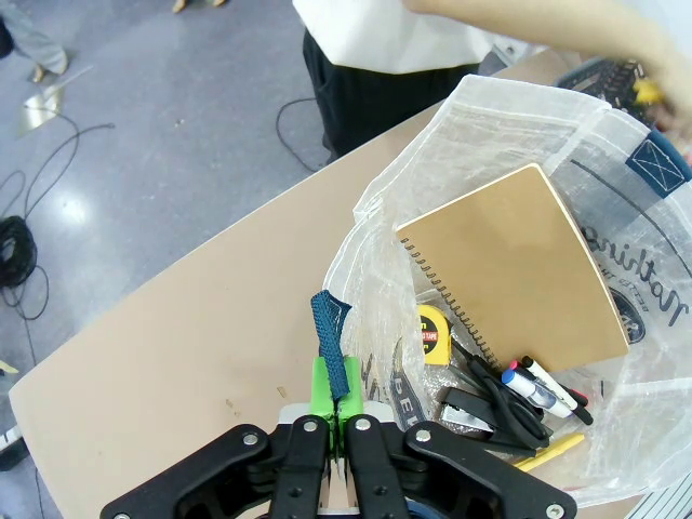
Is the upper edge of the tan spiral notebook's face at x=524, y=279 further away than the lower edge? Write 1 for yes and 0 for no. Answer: 0
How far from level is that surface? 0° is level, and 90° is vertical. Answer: 55 degrees
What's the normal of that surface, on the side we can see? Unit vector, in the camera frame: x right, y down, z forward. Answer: x=-0.45, y=0.53, z=-0.72
